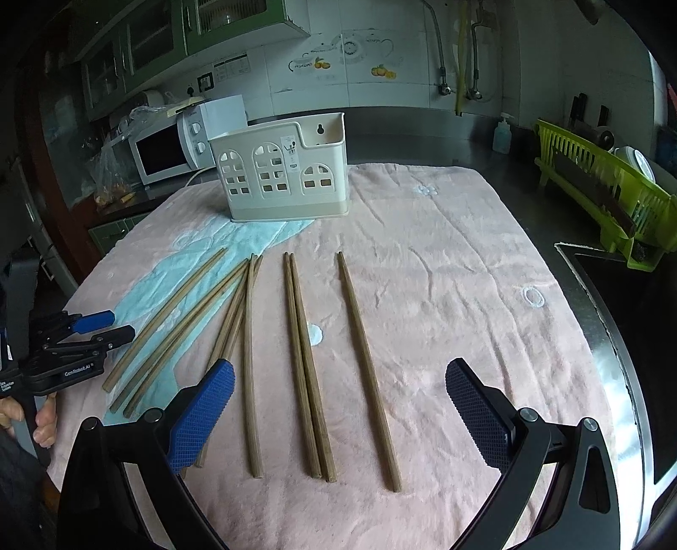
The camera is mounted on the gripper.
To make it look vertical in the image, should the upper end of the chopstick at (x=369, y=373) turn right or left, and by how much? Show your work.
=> Ends: upper (x=340, y=251); lower (x=397, y=492)
Result: Turn it 13° right.
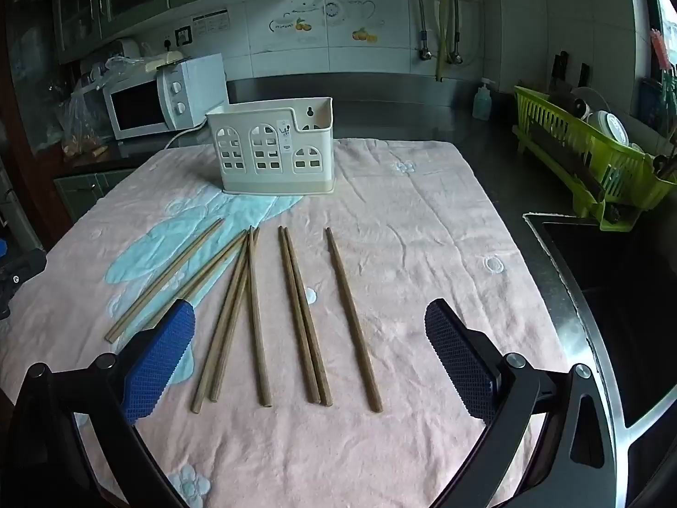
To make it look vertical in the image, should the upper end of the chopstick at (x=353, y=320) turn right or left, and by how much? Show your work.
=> Ends: upper (x=328, y=227); lower (x=377, y=412)
Result: Turn it 15° right.
